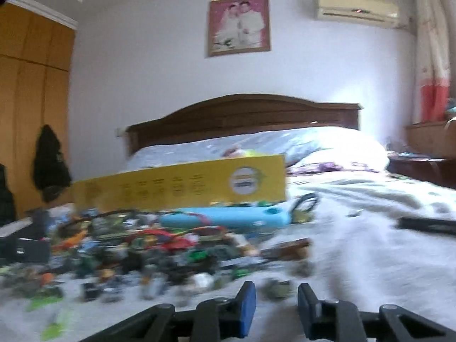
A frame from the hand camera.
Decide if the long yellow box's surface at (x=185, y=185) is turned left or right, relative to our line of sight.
Left

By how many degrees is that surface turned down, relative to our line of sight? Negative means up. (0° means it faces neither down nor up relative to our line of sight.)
7

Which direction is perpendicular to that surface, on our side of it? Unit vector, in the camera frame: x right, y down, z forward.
[-0.11, 0.06, -0.99]

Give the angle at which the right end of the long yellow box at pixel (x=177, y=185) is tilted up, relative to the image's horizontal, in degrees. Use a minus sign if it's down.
7

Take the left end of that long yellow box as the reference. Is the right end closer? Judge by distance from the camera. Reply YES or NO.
YES

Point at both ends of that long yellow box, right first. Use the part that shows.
(x=285, y=176) and (x=73, y=200)

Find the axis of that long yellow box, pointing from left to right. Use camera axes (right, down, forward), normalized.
[0.99, -0.08, -0.12]

